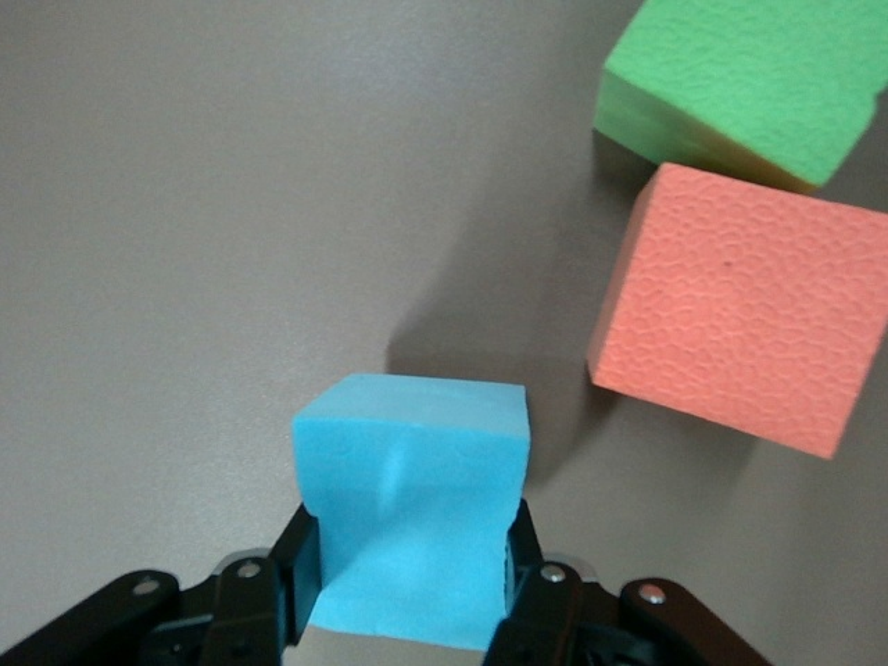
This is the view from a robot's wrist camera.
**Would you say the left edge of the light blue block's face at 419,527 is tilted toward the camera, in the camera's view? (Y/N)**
N

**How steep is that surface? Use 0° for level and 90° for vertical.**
3 deg

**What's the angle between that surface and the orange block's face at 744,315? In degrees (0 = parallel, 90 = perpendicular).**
8 deg

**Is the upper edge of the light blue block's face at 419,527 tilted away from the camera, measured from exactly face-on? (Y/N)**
N

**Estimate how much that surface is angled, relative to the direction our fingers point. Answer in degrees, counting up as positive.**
-7

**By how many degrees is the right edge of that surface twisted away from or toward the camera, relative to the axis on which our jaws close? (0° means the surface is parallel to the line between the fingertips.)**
Toward by 6 deg

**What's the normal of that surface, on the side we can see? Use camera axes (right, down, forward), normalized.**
x=-0.12, y=0.20, z=-0.97

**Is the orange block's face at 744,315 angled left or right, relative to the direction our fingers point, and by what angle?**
Left by 12 deg

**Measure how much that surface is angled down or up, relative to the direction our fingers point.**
Down by 1 deg

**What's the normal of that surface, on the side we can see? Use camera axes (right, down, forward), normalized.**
x=-0.21, y=0.10, z=-0.97

